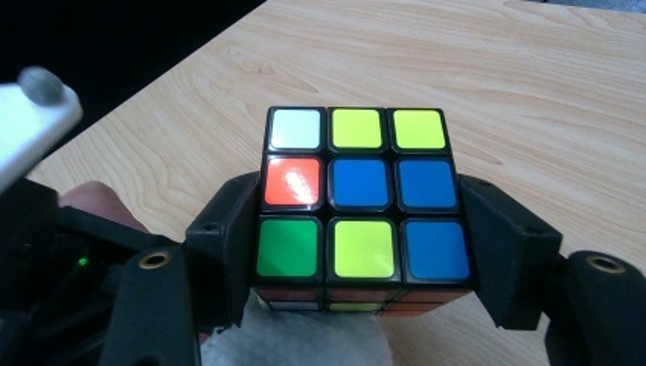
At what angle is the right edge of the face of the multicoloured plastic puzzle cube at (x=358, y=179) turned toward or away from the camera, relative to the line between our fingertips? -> Toward by 1°
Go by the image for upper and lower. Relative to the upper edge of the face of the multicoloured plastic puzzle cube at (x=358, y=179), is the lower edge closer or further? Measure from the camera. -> Closer
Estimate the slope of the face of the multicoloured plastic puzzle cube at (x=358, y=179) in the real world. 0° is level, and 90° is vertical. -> 20°
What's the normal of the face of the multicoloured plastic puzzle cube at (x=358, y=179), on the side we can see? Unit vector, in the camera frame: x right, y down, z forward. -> (-0.01, -0.42, -0.91)
